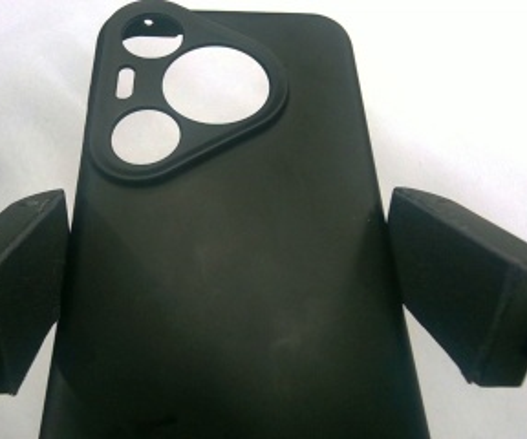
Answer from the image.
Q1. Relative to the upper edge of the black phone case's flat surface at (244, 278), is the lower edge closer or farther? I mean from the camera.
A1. closer

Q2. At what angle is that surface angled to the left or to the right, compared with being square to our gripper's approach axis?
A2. left by 1 deg

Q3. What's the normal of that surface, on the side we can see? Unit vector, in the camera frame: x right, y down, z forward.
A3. [0.15, -0.36, -0.92]

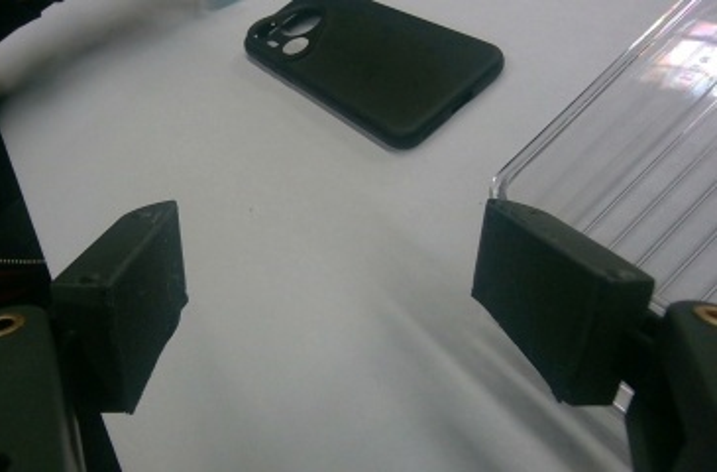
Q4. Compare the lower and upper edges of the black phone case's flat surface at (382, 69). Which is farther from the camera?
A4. upper

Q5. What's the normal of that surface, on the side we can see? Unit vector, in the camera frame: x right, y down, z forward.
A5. [-0.21, -0.50, -0.84]

